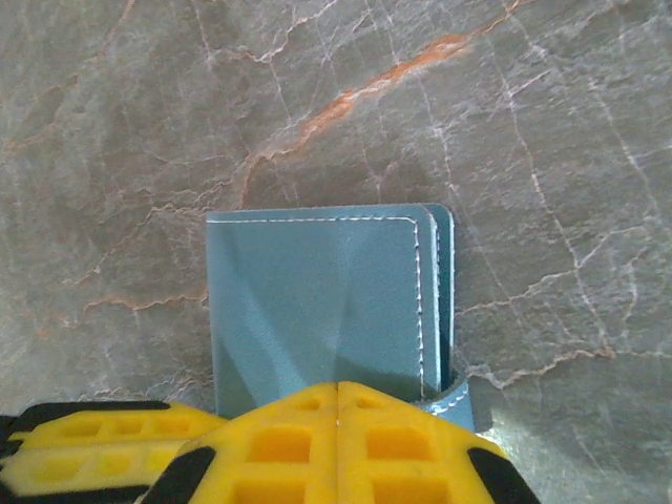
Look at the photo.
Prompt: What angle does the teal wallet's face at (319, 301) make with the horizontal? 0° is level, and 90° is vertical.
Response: 3 deg

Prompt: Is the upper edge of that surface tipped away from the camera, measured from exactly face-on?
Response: No

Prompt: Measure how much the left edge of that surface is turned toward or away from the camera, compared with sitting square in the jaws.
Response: Away by 31 deg

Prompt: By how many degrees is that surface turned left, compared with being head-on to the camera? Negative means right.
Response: 35

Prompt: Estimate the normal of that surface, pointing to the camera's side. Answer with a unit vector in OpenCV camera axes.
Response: x=-0.53, y=0.10, z=-0.84

